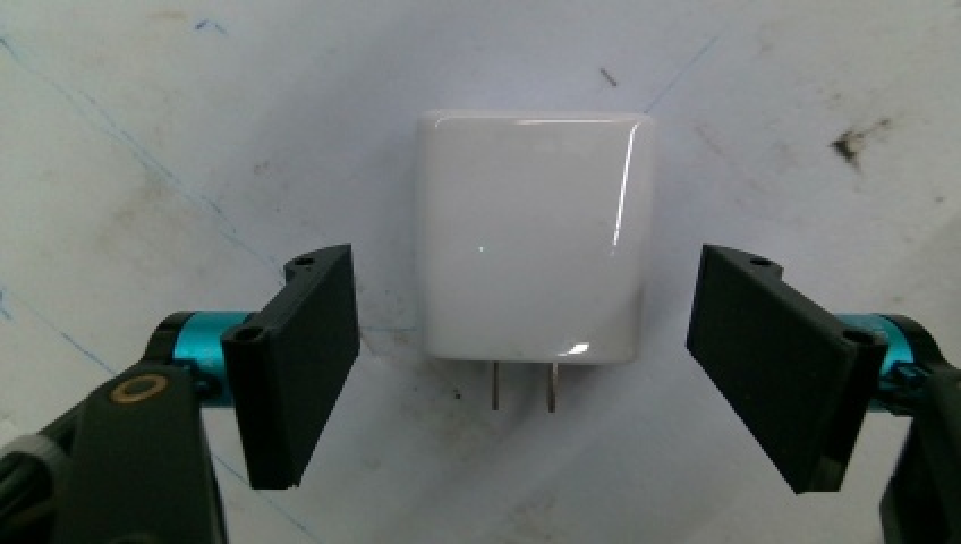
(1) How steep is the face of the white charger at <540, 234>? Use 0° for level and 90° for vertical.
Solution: 1°
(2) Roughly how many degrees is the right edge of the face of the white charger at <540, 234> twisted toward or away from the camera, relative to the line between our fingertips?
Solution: toward by 3°
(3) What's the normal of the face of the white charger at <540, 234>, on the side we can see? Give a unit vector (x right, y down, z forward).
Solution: (-0.05, 0.15, -0.99)
